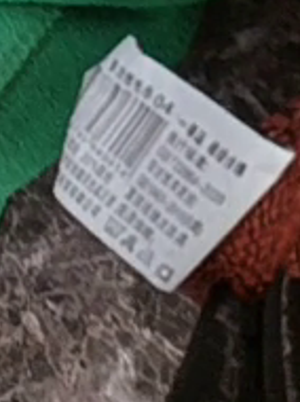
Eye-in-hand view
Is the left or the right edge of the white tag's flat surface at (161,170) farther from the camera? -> the left edge
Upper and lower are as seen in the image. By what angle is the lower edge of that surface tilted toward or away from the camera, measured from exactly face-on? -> away from the camera by 6°
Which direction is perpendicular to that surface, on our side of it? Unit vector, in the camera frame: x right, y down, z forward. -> x=-0.43, y=0.13, z=-0.89
